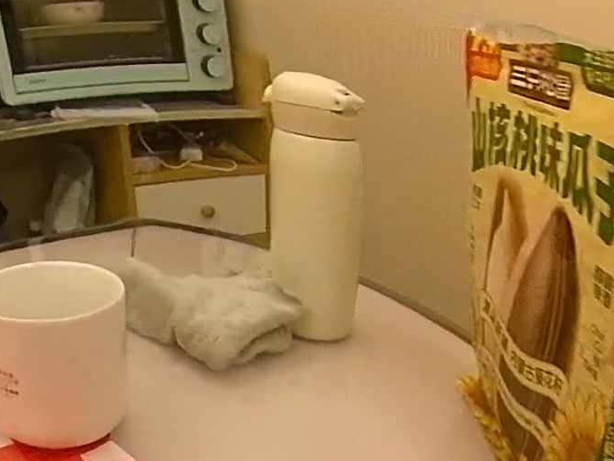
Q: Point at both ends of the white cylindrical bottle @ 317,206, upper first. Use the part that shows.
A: 312,74 and 312,339
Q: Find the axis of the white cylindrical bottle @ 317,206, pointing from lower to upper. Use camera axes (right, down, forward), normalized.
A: [0.08, -0.96, -0.26]
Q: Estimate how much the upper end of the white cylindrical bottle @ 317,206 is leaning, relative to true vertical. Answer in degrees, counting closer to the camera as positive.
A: -2
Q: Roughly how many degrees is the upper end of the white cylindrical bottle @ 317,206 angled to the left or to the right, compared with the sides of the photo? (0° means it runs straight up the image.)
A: 0°
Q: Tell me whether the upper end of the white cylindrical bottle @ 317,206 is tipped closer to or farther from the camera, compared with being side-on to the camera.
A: Closer
